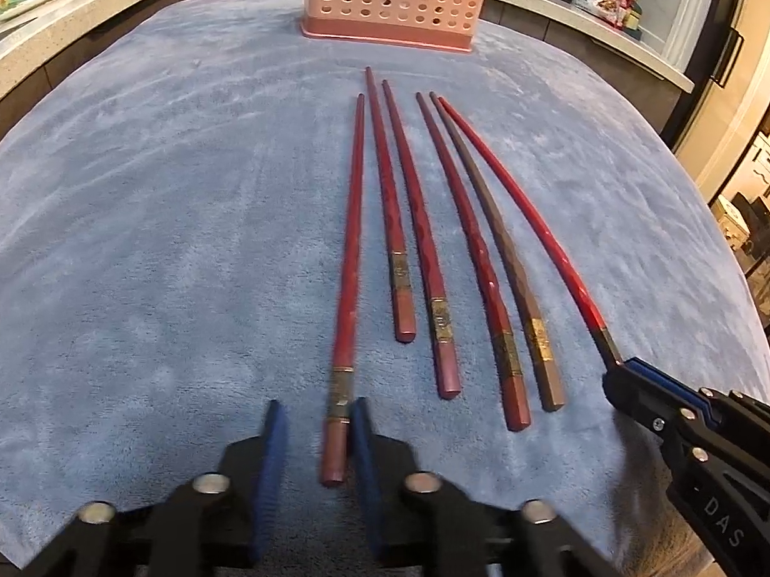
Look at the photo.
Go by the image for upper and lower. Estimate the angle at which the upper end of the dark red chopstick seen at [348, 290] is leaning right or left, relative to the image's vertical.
4° right
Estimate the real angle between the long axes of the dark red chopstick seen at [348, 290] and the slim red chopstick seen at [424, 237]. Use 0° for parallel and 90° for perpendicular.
5°
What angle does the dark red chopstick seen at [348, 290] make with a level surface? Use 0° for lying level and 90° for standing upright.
1°
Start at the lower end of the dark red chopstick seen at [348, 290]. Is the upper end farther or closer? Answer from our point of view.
Farther
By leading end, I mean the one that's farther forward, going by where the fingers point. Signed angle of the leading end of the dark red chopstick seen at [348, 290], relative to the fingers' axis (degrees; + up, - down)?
44
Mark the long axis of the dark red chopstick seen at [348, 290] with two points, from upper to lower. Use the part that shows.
[360, 94] and [331, 486]
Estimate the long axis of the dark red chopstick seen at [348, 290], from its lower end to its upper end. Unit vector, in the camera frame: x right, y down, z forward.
[0.01, -0.82, 0.57]
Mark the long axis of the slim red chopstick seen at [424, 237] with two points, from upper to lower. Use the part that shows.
[384, 80] and [450, 398]
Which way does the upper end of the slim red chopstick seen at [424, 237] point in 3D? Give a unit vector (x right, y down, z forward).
[-0.08, -0.82, 0.57]
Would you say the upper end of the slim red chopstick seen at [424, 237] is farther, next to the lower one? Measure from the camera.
Yes
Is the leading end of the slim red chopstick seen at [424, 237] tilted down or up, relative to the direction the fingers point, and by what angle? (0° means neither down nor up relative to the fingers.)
43° up
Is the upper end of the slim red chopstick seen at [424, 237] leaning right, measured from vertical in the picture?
No
